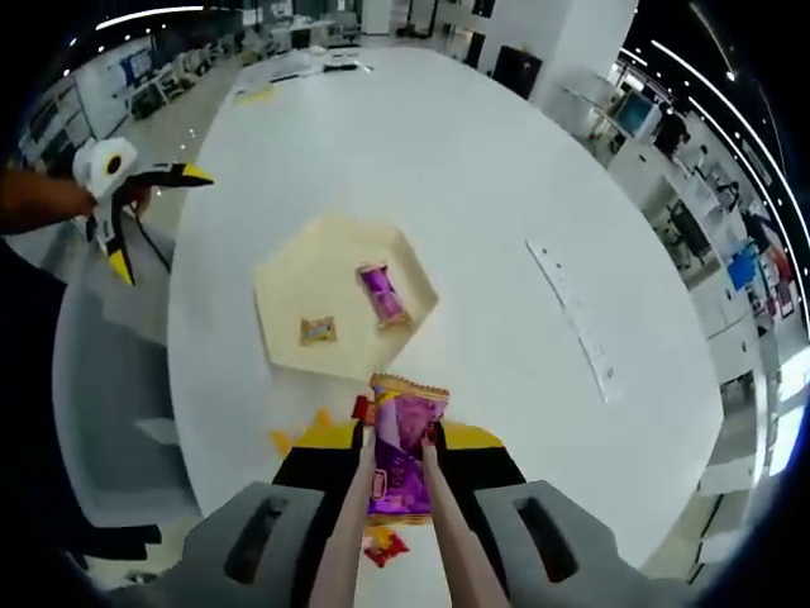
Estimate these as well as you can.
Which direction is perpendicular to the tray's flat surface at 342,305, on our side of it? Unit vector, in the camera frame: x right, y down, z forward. [0.11, -0.43, -0.90]
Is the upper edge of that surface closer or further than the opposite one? Further.
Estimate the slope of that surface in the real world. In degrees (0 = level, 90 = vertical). 1°.
